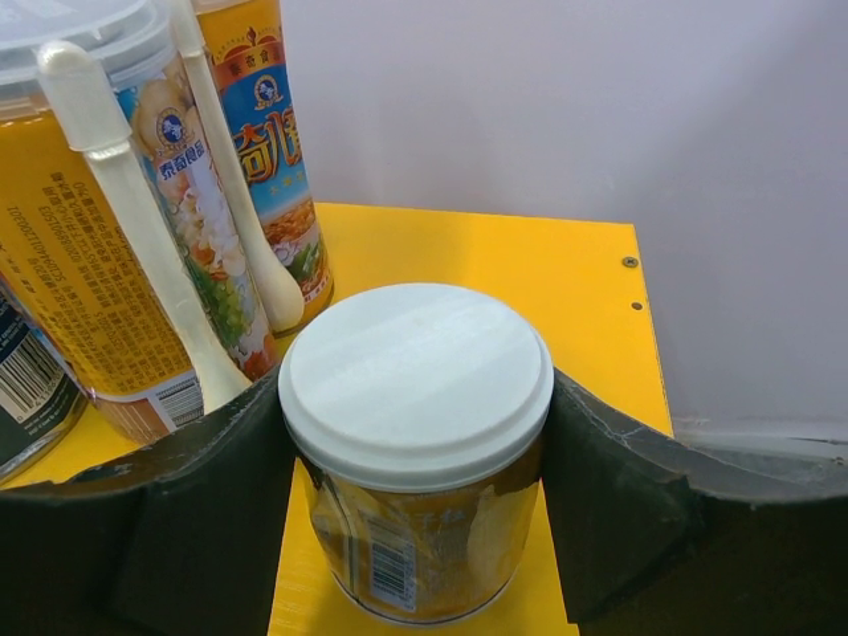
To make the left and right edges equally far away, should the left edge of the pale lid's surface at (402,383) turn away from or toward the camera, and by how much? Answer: turn it 3 degrees toward the camera
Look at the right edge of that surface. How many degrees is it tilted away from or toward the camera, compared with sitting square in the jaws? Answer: 0 degrees
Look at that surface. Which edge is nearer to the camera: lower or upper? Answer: lower
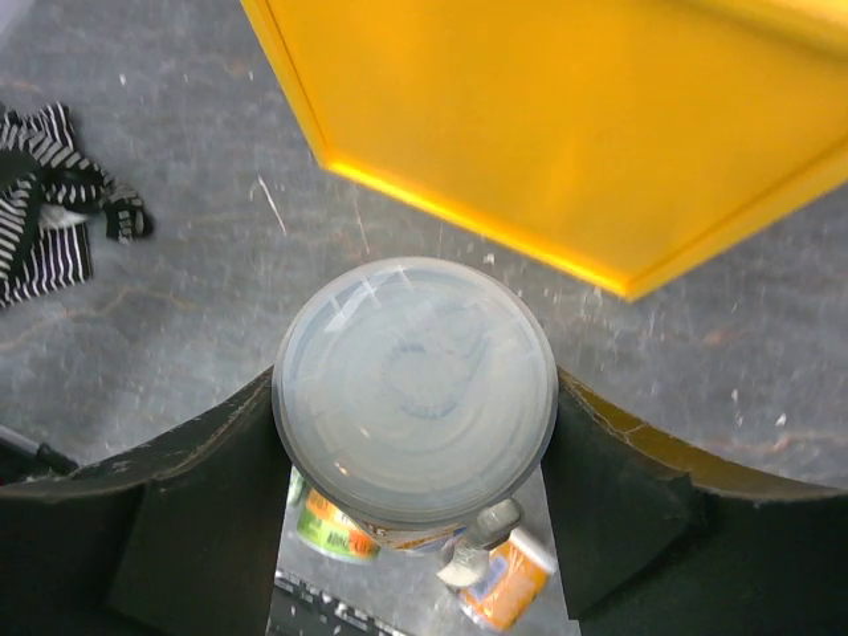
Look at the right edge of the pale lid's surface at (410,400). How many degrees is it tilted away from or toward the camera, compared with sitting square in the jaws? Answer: 0 degrees
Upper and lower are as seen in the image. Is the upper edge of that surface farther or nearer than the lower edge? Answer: farther
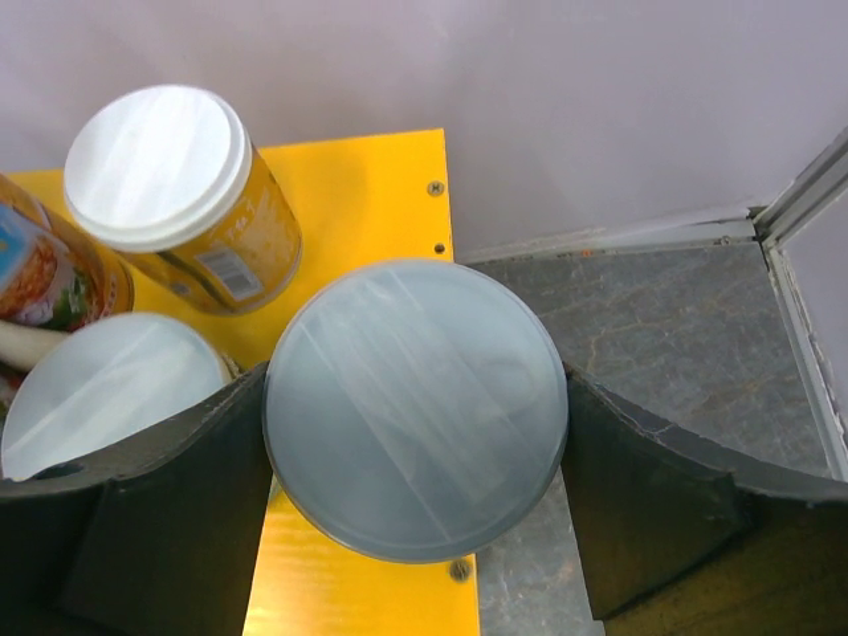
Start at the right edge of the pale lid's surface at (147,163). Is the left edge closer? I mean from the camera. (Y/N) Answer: N
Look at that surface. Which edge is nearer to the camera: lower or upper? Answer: lower
